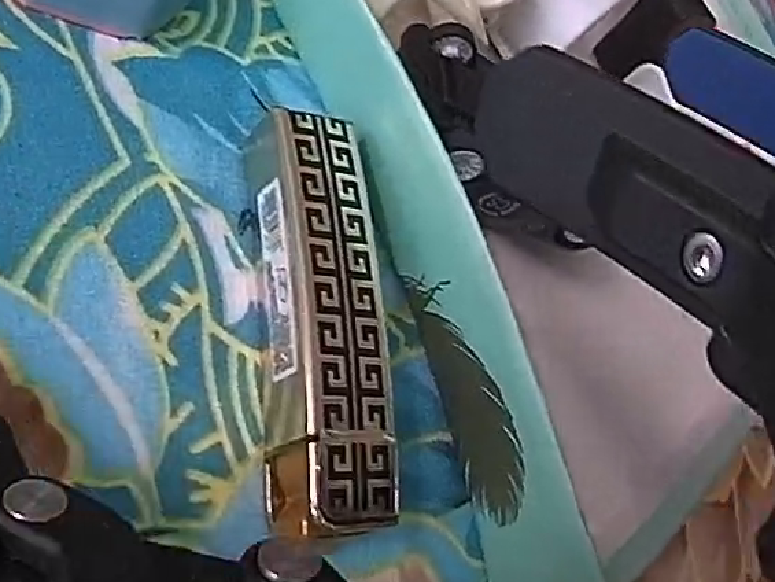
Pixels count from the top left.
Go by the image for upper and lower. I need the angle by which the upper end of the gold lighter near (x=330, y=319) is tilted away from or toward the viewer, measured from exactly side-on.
18° away
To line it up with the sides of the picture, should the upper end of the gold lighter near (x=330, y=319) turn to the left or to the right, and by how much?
turn it 6° right
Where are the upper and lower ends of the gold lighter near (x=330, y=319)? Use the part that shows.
(x=294, y=104) and (x=343, y=536)
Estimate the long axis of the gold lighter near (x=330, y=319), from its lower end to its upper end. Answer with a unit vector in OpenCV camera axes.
x=-0.18, y=-0.93, z=0.31
